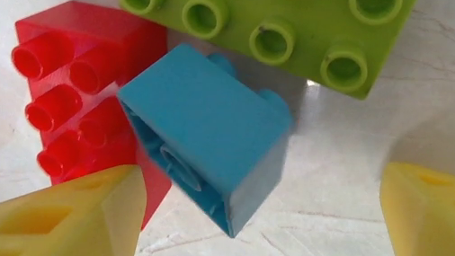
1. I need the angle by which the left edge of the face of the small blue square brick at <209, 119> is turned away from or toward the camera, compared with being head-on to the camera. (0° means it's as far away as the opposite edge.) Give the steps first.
Normal (right, down, forward): x=0.07, y=-0.43, z=-0.90
Result: 2 degrees toward
